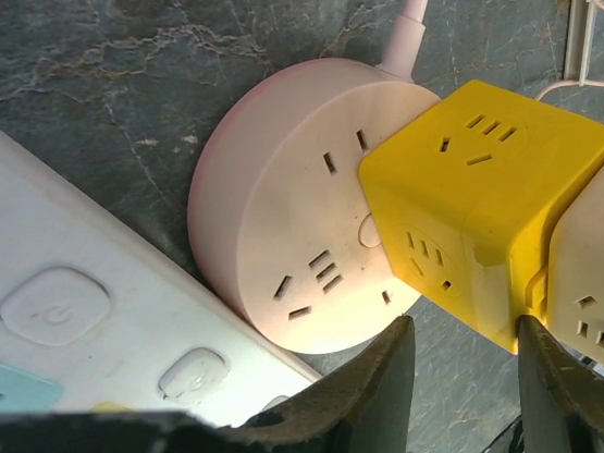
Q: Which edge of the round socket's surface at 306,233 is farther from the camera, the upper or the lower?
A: lower
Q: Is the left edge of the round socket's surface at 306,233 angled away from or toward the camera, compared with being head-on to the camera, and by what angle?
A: 38 deg toward
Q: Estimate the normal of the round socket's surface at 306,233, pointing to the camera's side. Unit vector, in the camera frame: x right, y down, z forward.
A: [0.56, 0.38, -0.74]
